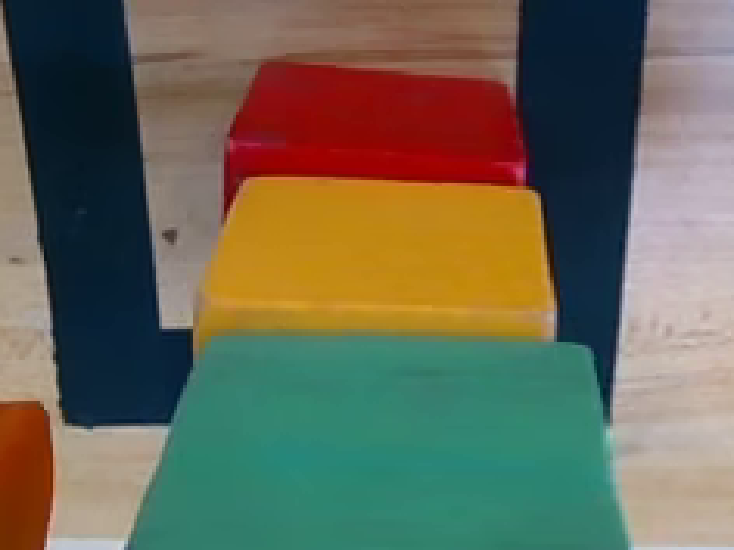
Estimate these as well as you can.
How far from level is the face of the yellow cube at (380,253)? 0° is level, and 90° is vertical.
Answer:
84°.
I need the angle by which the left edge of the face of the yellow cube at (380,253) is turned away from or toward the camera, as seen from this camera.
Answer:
Toward by 5°.
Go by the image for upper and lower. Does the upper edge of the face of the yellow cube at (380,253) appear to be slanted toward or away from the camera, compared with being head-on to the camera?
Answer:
Away.
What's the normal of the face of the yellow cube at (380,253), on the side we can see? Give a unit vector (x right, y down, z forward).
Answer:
[0.04, -0.87, -0.49]
